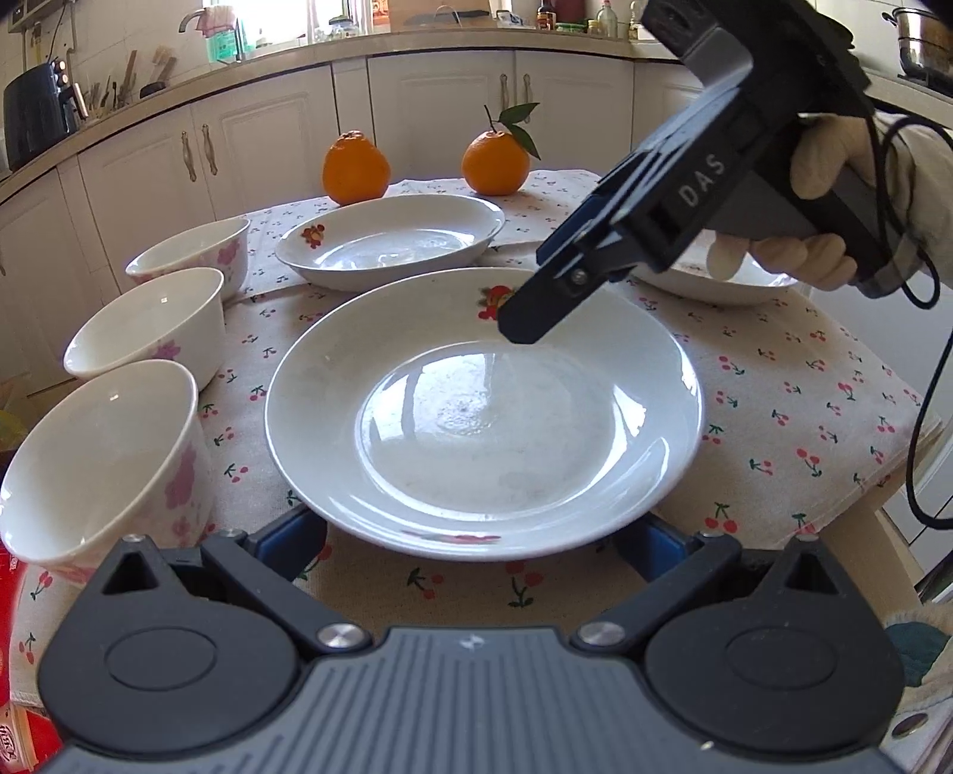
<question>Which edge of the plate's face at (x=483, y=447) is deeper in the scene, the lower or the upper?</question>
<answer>upper</answer>
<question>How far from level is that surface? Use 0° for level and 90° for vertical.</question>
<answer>2 degrees</answer>
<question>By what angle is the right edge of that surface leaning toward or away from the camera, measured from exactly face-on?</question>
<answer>0 degrees</answer>
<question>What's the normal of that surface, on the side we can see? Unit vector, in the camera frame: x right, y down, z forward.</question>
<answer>(-0.01, -0.76, -0.65)</answer>
